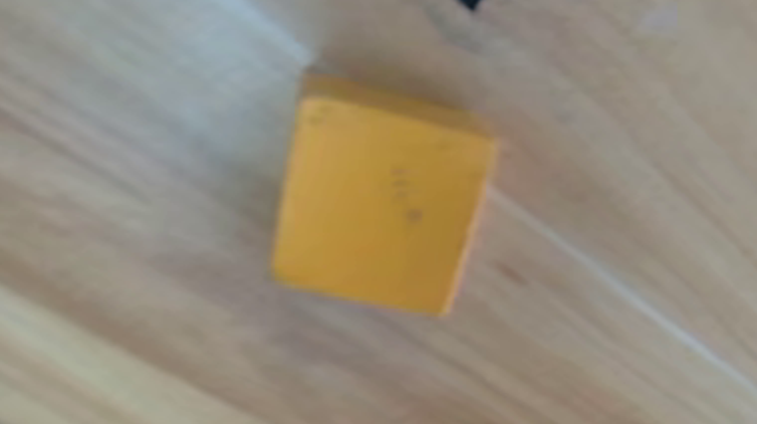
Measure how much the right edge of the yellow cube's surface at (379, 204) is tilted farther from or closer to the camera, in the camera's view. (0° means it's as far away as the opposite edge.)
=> 2° farther
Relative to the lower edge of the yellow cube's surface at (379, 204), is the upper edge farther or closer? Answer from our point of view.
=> Closer
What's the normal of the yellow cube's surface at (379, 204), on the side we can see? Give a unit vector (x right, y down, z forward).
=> (0.04, 0.25, -0.97)
